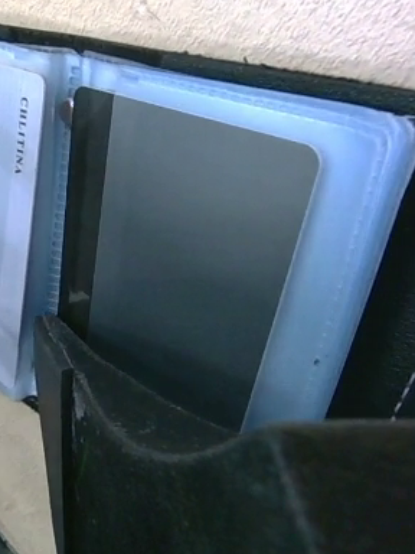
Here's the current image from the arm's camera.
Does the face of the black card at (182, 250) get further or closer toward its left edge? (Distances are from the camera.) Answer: further
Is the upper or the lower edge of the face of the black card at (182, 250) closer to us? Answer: the upper edge
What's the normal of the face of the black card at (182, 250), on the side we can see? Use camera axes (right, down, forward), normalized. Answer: x=-0.49, y=0.29, z=-0.82
